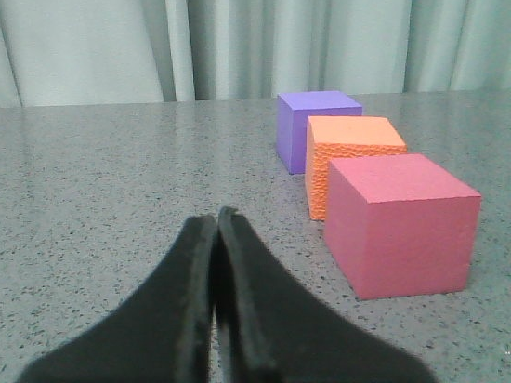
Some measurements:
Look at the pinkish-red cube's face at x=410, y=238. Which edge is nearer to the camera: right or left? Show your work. Normal (right, down, forward): (0.16, 0.44, -0.88)
Result: left
